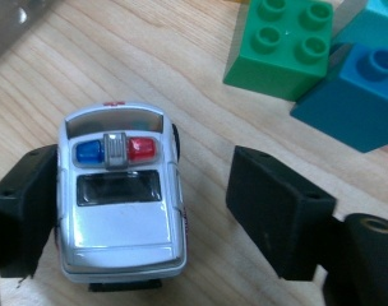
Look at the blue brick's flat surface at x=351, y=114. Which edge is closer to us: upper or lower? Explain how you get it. Normal (right, down, forward): x=-0.47, y=0.79, z=-0.39
Result: Upper.
